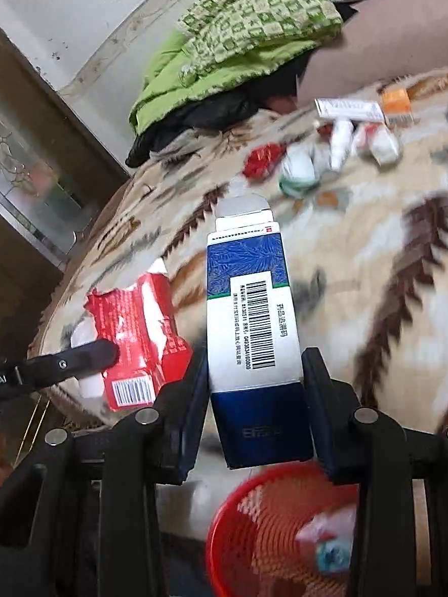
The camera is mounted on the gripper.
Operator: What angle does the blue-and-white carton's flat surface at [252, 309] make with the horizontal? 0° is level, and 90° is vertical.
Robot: 23°
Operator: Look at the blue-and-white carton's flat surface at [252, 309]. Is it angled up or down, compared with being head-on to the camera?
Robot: Up
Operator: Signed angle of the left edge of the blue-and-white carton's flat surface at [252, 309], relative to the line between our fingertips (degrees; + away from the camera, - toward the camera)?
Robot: 10
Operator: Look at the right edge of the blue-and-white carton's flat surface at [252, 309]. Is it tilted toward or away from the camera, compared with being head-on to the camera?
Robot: Toward the camera
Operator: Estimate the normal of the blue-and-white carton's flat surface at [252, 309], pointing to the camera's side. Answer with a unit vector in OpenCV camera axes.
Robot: x=-0.25, y=-0.47, z=-0.84
